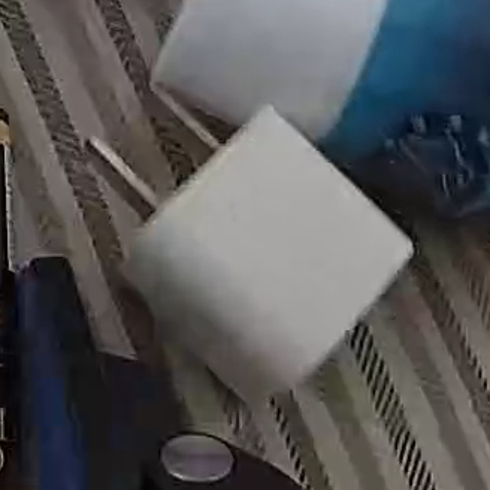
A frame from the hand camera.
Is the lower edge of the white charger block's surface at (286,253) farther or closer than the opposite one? closer
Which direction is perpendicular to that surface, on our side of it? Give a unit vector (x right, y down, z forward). x=0.30, y=-0.33, z=-0.89
